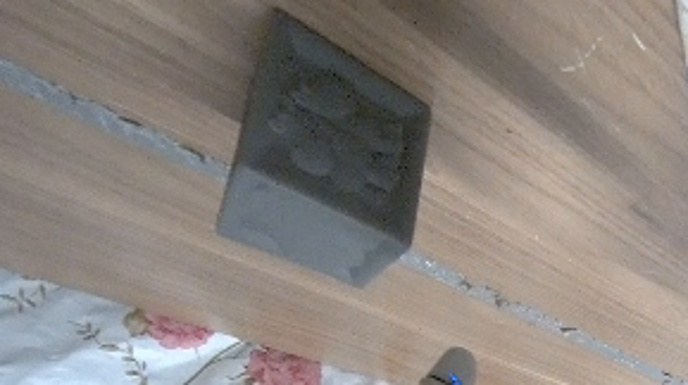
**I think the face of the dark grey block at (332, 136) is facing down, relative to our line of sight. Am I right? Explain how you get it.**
Normal (right, down, forward): x=0.31, y=-0.37, z=-0.88
Result: no

